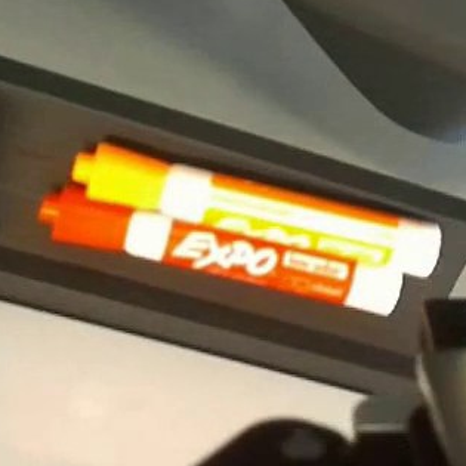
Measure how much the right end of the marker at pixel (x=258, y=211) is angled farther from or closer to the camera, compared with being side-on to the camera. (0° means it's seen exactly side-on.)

7 degrees farther

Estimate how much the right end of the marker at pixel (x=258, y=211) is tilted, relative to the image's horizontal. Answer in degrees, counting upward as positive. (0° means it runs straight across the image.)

-14

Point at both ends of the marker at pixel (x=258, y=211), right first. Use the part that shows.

(x=438, y=255) and (x=73, y=165)

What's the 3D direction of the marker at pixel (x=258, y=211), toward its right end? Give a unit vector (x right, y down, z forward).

(0.97, 0.24, 0.11)

